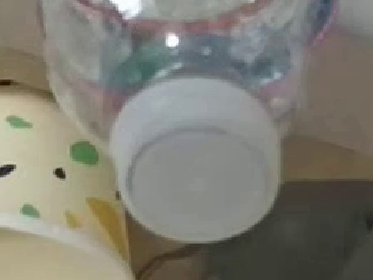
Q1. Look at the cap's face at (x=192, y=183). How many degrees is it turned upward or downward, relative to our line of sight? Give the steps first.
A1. Normal (right, down, forward): [0.06, 0.53, -0.85]
Result: Downward by 34°.

